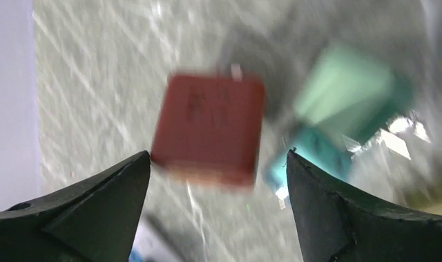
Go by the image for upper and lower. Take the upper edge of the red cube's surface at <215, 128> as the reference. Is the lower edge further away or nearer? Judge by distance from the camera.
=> nearer
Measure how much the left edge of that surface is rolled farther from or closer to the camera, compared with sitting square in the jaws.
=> farther by 1 degree
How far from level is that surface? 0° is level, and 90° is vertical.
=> 61 degrees
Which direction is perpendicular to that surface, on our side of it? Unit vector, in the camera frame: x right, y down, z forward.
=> x=-0.05, y=-0.36, z=-0.93
